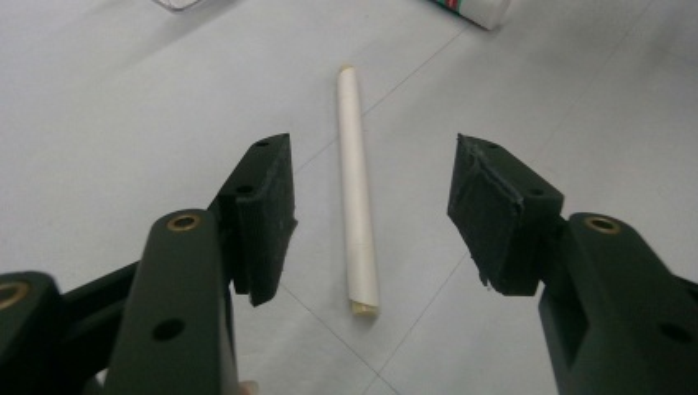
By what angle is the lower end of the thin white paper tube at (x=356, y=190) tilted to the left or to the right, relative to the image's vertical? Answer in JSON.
{"direction": "right", "degrees": 4}

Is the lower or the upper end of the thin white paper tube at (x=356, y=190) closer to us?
Lower

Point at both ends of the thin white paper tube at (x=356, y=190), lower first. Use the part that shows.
(x=364, y=314) and (x=347, y=66)

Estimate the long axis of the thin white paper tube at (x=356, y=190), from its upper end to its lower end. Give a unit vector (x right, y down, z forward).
[0.05, 0.86, -0.50]

